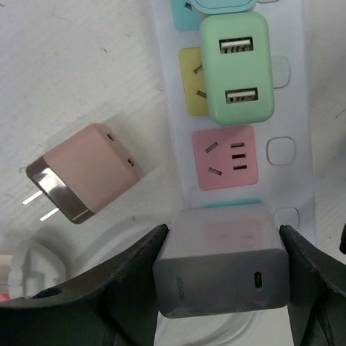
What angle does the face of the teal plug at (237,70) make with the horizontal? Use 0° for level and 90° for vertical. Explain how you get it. Normal (right, down, forward): x=-0.10, y=0.21, z=-0.97
Up: x=-0.02, y=0.19, z=-0.98
Result: 5°
